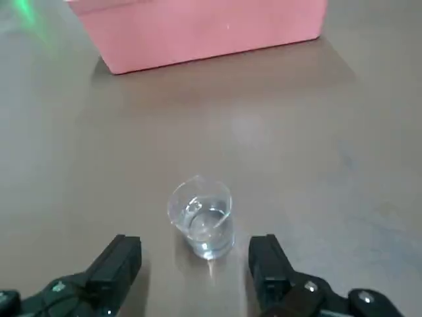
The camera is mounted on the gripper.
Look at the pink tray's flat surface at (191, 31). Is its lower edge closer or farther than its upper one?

farther

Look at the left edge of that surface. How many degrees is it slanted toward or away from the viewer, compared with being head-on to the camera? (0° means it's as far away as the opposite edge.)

1 deg toward

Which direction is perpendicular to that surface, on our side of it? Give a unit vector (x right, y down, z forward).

(0.07, 0.80, -0.59)

